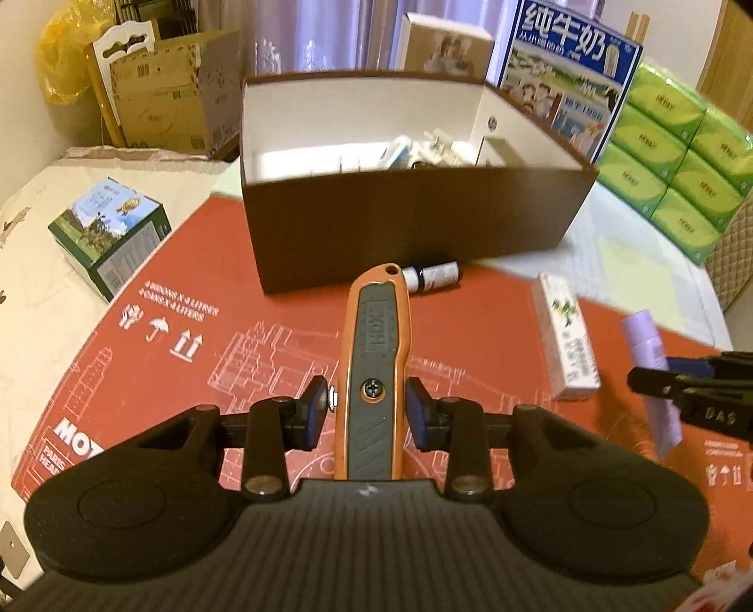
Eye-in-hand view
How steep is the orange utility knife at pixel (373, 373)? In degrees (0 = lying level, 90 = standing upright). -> 2°
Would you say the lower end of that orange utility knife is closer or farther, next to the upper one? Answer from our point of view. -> closer
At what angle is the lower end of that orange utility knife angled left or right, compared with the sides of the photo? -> 5° left
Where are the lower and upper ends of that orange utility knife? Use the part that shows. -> (364, 482) and (382, 263)
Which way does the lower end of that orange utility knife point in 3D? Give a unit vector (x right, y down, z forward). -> (-0.07, 0.82, -0.57)
